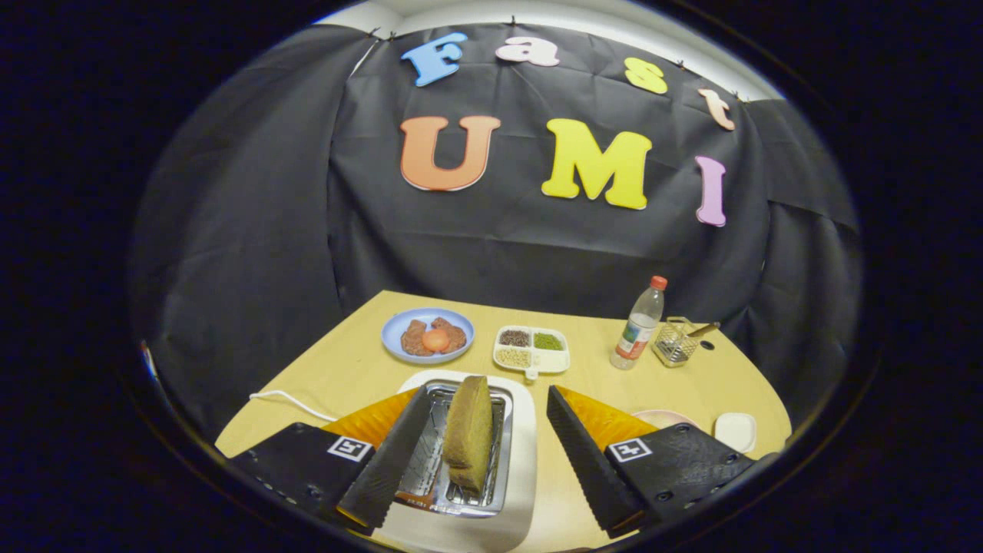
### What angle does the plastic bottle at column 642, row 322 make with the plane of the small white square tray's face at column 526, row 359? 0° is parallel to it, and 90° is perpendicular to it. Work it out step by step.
Ends: upper column 661, row 276; lower column 617, row 367
Axis, lower to upper (right, down, forward): [0.18, -0.94, -0.28]
Other normal: [0.13, -0.93, -0.35]
Result: 85 degrees

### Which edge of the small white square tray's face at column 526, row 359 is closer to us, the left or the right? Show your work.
Normal (right, down, forward): [0.13, -0.93, -0.35]
Result: the left edge

